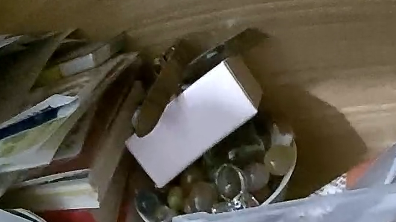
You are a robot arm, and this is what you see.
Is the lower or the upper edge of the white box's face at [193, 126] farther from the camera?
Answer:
The lower edge
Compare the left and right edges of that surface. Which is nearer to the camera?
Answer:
The right edge
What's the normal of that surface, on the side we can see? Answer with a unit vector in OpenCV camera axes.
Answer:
x=-0.13, y=0.27, z=-0.95
